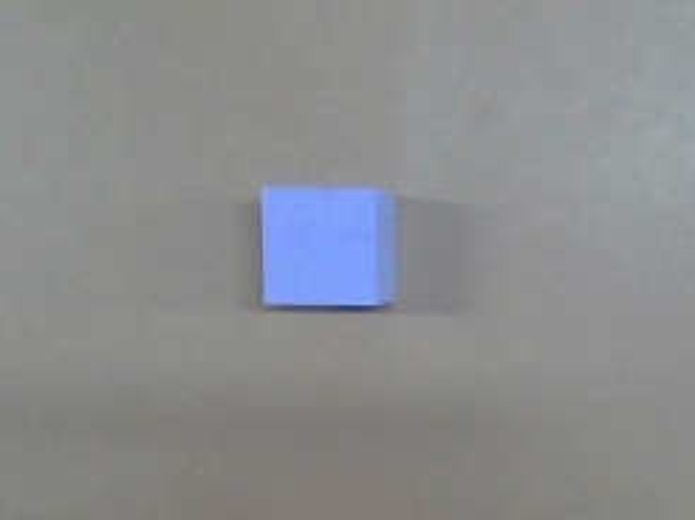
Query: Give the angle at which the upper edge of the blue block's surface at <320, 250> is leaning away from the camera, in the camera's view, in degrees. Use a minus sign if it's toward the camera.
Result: -1
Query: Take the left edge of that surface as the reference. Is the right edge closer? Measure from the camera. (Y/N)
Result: Y
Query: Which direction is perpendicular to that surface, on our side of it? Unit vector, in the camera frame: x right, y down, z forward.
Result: (-0.19, 0.03, -0.98)
